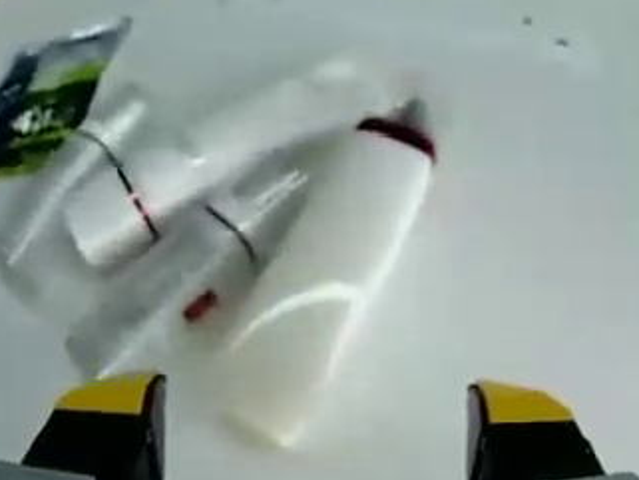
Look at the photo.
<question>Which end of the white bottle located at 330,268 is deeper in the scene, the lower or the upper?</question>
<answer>the upper end</answer>
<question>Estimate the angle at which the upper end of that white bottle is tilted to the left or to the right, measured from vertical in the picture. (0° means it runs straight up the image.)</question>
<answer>28° to the right</answer>
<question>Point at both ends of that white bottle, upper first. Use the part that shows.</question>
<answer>413,104 and 241,426</answer>
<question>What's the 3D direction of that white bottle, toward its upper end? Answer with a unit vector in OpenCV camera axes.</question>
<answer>x=0.45, y=-0.81, z=0.38</answer>
